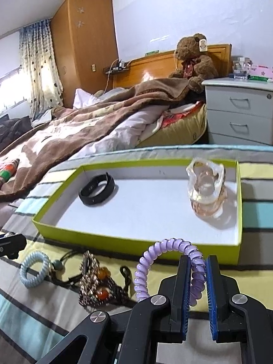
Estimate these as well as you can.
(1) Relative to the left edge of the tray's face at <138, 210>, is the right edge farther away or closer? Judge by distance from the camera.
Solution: closer
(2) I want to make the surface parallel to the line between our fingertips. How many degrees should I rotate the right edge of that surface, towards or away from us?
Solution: turn it away from us by 4 degrees
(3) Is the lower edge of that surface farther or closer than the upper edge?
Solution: closer
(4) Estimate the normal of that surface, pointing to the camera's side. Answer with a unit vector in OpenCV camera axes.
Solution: x=-0.25, y=-0.81, z=-0.53
